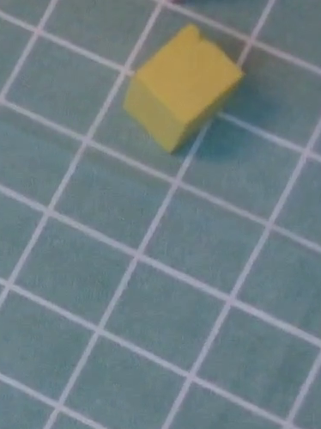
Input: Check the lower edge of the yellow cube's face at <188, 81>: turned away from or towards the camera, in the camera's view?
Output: Towards the camera
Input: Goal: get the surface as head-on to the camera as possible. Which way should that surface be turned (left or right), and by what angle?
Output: Turn it 11° left
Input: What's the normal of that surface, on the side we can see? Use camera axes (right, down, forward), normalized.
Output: (0.15, -0.26, -0.95)
